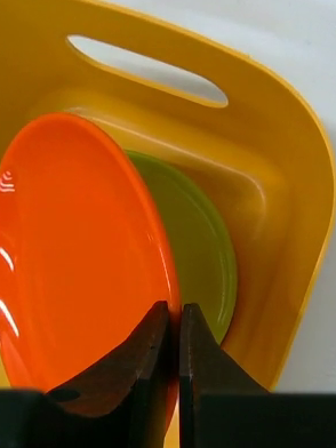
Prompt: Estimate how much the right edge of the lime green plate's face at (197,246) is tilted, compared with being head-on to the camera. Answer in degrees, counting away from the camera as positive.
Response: -7

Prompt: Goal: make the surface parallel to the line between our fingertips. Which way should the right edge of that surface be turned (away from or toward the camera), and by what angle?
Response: turn it away from the camera by 7 deg

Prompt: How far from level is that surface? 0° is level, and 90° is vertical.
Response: 3 deg

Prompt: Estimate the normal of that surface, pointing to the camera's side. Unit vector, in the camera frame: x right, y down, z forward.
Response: (-0.18, -0.04, -0.98)

